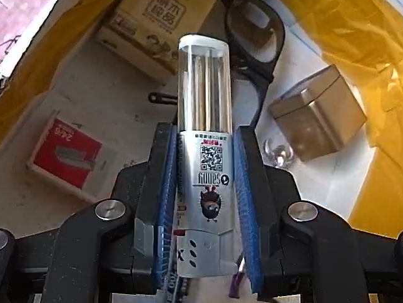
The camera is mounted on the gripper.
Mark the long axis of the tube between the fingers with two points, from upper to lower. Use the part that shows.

column 202, row 34 and column 207, row 277

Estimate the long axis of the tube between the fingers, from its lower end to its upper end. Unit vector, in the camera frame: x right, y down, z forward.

(-0.01, -0.98, 0.21)

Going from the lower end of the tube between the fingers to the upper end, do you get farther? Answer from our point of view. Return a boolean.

true

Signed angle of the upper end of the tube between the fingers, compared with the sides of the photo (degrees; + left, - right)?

1

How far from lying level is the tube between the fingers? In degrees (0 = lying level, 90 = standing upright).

2°

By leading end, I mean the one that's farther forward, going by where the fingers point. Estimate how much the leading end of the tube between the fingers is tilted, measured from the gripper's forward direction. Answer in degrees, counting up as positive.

45

